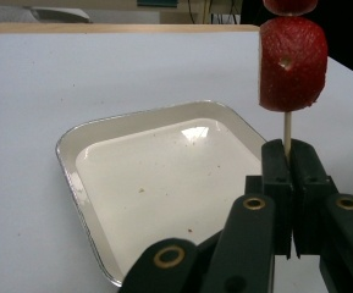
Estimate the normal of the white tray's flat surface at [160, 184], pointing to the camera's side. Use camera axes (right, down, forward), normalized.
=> x=0.03, y=-0.74, z=-0.67
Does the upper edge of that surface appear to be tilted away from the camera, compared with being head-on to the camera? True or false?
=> true
